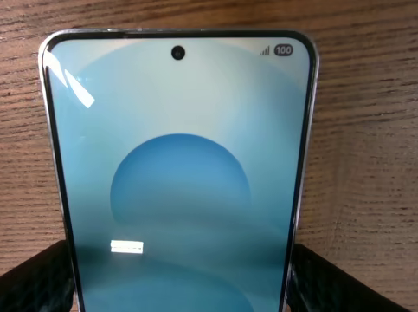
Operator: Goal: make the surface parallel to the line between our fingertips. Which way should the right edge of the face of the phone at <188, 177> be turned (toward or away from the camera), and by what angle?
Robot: Turn it 1° toward the camera.
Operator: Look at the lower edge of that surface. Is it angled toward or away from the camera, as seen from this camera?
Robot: Away.
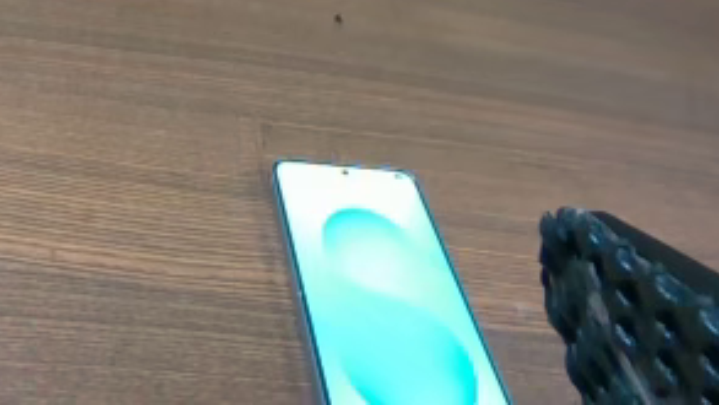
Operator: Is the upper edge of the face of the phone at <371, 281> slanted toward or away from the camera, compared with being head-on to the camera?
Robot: Away.
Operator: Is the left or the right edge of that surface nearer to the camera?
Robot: Left.
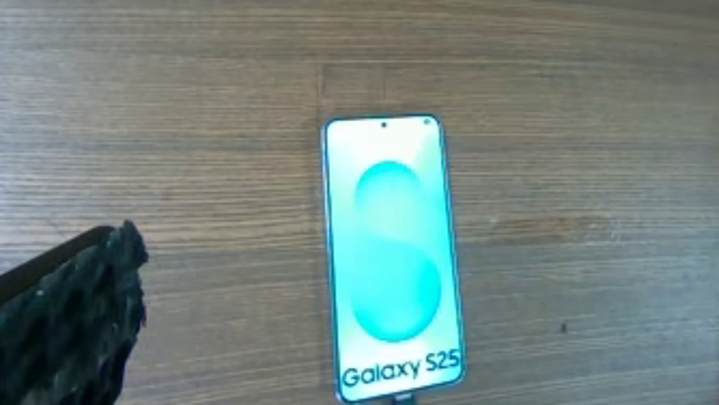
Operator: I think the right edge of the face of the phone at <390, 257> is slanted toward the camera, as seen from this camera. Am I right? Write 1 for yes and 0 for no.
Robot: 0
